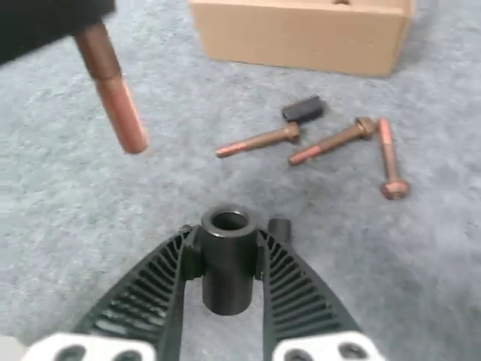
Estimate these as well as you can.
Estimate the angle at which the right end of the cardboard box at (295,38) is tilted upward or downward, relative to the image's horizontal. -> down by 4 deg
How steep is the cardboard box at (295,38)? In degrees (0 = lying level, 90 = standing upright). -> 1 deg
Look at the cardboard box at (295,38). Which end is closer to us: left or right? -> right
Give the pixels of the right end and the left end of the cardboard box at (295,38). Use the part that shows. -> (406,45) and (190,31)
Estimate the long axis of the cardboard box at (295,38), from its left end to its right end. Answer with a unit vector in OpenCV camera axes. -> [0.94, 0.18, -0.29]
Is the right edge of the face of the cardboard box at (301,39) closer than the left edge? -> yep
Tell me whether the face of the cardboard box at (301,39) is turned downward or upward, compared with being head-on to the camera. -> down
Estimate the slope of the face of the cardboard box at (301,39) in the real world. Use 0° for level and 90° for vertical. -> 89 deg
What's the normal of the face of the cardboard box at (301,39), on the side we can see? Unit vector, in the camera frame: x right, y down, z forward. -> [-0.29, 0.87, -0.40]
